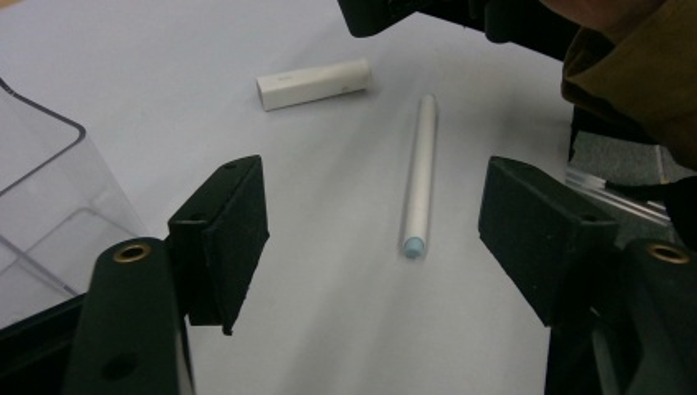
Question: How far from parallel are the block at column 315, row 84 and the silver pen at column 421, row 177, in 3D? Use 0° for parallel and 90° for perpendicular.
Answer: 55 degrees

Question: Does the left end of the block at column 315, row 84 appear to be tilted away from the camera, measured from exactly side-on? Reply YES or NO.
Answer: NO

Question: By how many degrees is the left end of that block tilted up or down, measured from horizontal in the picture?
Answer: 11 degrees down

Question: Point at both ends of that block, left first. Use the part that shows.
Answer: column 258, row 95 and column 370, row 73

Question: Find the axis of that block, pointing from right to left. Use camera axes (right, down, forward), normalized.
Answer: x=-0.92, y=0.27, z=-0.29

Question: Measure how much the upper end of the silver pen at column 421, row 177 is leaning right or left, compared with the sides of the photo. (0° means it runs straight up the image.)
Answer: 6 degrees right

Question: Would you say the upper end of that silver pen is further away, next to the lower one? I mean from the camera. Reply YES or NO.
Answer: YES

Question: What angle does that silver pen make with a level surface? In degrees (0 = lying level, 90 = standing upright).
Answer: 0 degrees

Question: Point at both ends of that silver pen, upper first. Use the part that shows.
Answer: column 430, row 94 and column 412, row 258

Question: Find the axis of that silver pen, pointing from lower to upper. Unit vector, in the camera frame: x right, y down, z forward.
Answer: x=0.20, y=-0.77, z=0.60

